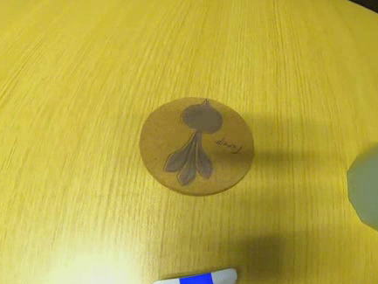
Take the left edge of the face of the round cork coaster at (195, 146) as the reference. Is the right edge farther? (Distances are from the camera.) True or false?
True
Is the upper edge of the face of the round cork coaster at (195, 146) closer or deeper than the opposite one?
Deeper
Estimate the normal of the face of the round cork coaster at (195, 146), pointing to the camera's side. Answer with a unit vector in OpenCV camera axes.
(0.12, -0.47, -0.87)
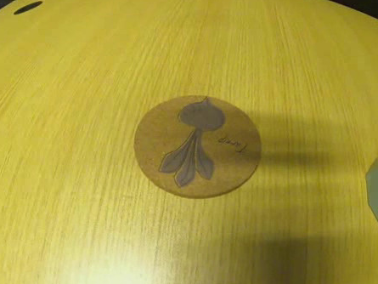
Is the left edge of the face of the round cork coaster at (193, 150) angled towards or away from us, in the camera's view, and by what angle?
Towards by 3°
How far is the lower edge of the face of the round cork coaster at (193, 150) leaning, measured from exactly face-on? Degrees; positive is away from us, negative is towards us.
-29
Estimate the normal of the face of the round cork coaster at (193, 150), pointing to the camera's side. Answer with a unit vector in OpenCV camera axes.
(0.04, -0.52, -0.86)
